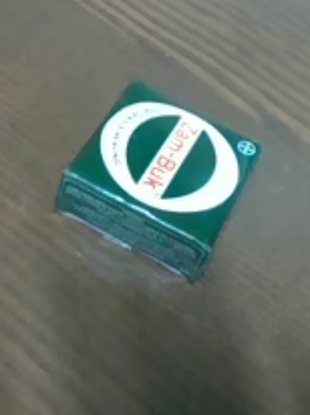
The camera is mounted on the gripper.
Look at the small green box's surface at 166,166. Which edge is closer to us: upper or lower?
lower

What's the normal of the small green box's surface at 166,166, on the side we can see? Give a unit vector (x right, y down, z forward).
[0.25, -0.58, -0.77]

